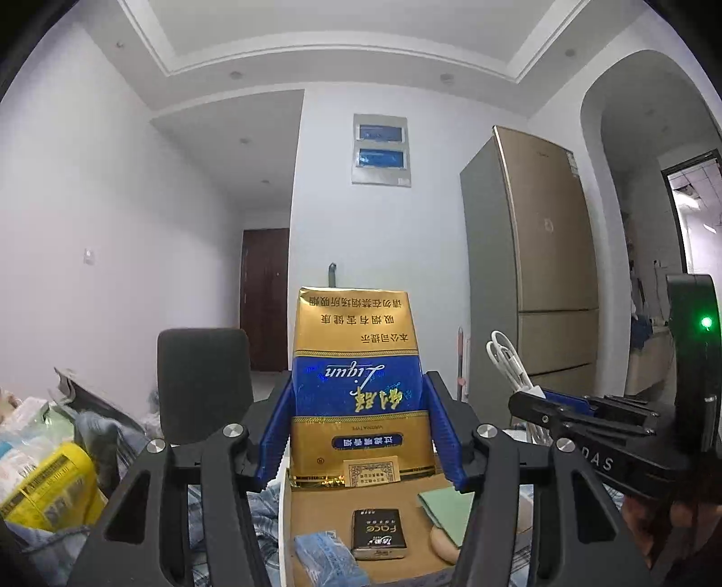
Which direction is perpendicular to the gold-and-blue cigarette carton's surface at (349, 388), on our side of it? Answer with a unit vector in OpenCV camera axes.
[0.14, -0.54, -0.83]

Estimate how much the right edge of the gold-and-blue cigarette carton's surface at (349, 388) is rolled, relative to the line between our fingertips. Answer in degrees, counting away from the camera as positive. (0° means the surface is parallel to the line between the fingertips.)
7

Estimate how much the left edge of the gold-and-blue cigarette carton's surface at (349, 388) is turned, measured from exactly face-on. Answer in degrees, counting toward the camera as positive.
6

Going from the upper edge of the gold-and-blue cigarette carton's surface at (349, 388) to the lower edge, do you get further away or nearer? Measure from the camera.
Nearer

